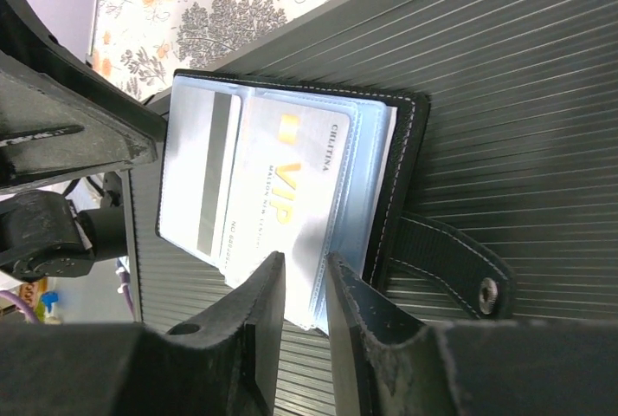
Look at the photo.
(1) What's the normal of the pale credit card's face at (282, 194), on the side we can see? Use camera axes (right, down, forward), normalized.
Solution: (-0.61, 0.05, -0.79)
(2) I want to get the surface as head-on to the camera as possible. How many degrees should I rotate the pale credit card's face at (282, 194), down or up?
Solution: turn it 2 deg up
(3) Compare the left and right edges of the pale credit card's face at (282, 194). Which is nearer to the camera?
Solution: right
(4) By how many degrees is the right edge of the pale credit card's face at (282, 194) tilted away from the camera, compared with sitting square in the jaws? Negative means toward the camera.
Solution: -38
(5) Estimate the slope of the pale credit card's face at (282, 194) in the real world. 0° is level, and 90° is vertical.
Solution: 1 deg
